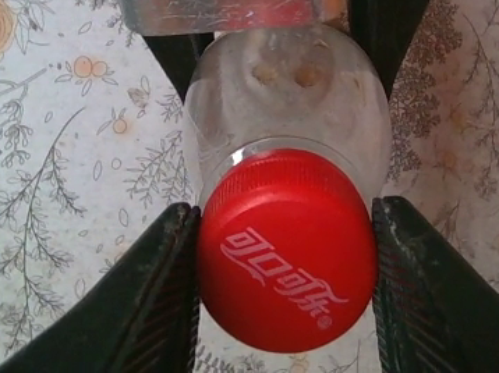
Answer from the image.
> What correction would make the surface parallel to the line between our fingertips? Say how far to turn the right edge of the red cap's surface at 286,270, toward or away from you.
0°
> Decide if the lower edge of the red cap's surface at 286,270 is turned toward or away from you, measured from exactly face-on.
away
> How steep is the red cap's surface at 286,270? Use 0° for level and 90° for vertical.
28°
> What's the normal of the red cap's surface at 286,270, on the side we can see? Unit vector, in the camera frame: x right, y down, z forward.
(-0.05, 0.51, -0.86)
